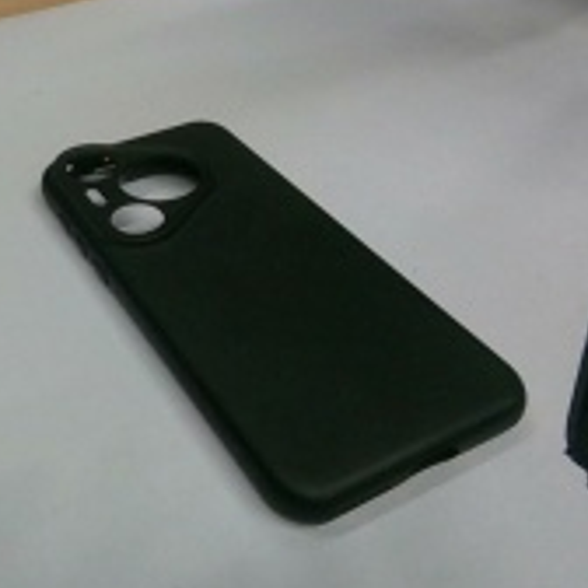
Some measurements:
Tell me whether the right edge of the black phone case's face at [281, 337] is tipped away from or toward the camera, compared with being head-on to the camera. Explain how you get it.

Normal (right, down, forward): [0.11, -0.73, -0.68]
Result: away

